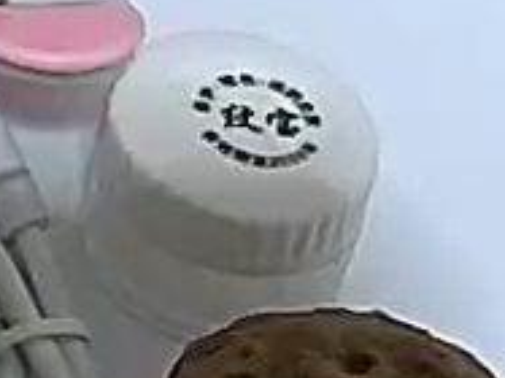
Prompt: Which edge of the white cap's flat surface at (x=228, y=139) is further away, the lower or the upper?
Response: upper

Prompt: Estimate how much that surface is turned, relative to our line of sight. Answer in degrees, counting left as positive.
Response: -15

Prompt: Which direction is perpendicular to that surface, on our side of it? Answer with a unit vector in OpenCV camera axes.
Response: (0.21, -0.65, -0.73)

